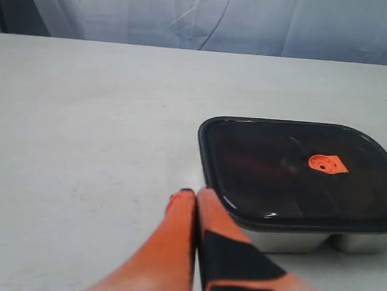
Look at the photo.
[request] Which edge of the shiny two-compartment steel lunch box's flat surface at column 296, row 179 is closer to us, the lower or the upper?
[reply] Lower
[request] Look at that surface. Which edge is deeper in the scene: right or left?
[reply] Right
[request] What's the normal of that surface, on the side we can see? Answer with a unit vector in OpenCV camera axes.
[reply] x=0.16, y=-0.78, z=-0.61
